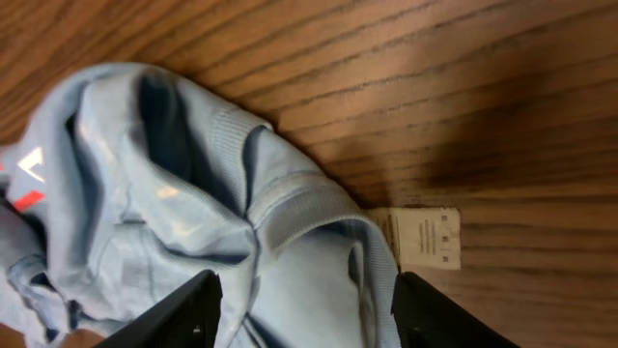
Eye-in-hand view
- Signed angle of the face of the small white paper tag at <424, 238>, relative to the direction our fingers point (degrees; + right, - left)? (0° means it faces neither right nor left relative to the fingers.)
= -22
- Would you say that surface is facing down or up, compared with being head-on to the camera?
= Down.
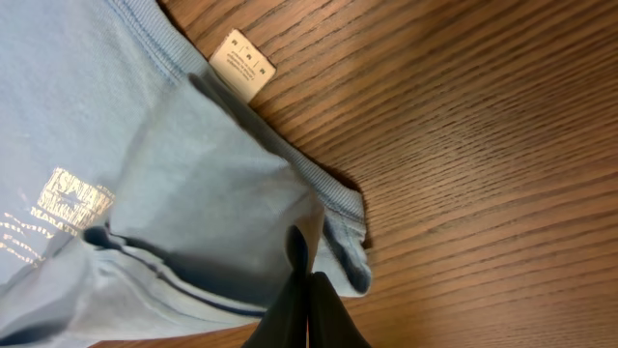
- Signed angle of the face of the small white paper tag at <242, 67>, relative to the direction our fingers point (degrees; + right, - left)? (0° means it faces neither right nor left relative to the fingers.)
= -12
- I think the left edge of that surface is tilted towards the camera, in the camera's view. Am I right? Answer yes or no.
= No.
